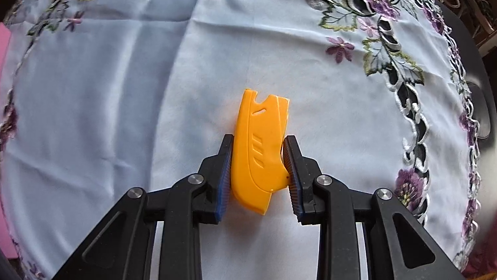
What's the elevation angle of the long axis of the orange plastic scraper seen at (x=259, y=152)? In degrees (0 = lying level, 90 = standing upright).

5°

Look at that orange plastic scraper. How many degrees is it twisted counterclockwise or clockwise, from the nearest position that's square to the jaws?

8° CW

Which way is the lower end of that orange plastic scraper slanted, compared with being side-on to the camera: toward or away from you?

Toward

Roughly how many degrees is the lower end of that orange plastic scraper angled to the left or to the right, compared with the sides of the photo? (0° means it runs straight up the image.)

6° left

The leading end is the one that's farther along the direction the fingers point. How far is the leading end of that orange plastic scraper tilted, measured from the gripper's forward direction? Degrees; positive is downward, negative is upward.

-47

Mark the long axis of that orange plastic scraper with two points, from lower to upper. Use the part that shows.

(x=252, y=214) and (x=265, y=90)

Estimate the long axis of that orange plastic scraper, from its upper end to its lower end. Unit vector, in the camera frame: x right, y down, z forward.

x=-0.12, y=0.97, z=-0.23

